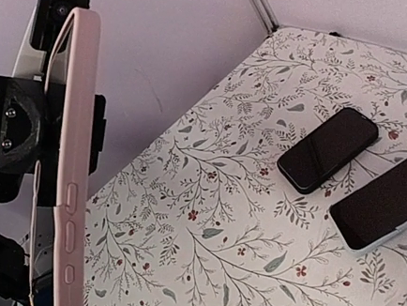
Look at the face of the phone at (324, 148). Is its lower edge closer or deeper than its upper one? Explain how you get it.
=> Normal (right, down, forward): (-0.44, -0.63, -0.64)
Result: closer
